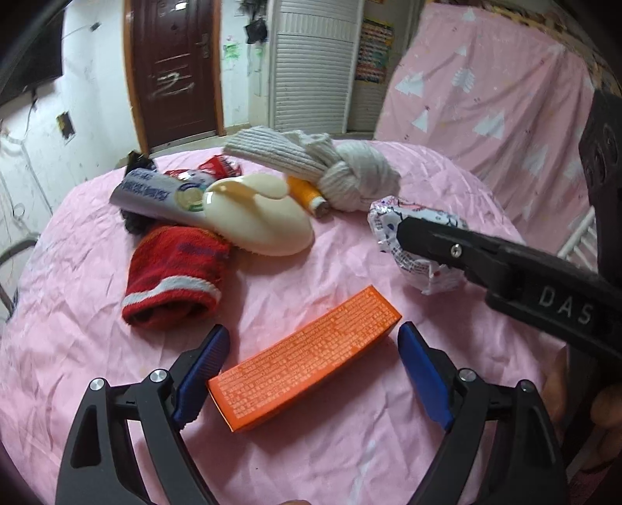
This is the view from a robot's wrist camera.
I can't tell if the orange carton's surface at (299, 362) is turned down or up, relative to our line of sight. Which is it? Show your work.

Normal (right, down, forward): [0.08, -0.71, -0.70]
Result: Up

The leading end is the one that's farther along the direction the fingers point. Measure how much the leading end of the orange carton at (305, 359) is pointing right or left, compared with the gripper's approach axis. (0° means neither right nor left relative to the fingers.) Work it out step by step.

Ends: right (386, 297); left (219, 412)
Axis, left to right (right, down, forward): [0.78, -0.39, 0.49]
Fingers: [-0.01, -0.22, 0.98]
Result: 54° right

